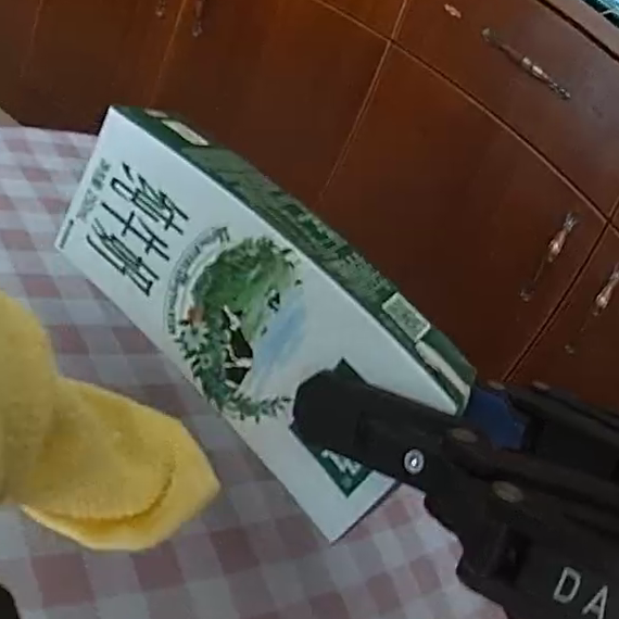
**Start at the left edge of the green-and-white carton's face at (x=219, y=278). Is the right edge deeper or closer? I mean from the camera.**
closer

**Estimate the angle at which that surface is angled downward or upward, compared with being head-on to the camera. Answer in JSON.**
{"direction": "down", "degrees": 4}

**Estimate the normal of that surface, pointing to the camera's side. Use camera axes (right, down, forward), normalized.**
x=-0.32, y=0.09, z=-0.94

